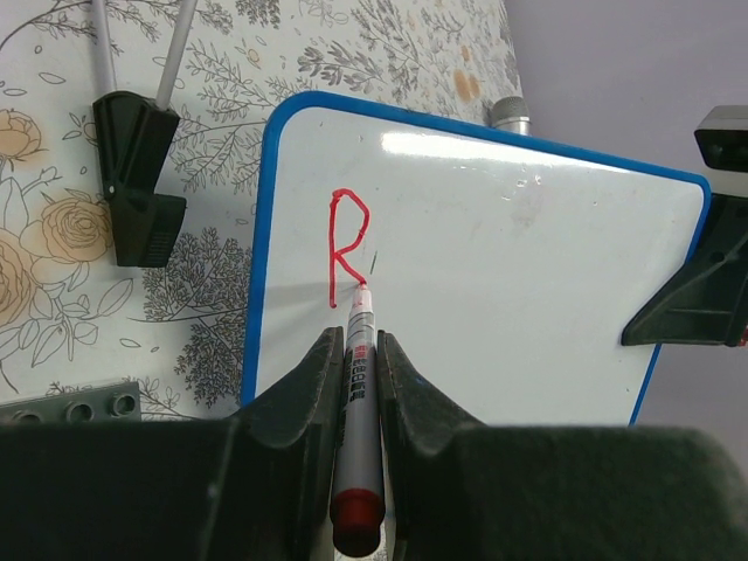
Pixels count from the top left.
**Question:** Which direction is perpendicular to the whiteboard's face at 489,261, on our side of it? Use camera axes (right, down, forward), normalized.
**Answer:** [0.44, 0.35, -0.83]

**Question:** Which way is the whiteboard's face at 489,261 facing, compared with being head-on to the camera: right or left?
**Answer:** right

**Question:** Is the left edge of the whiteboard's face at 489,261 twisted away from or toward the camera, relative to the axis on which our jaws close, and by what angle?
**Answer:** toward the camera by 25 degrees

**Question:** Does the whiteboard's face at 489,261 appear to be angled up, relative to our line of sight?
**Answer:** no

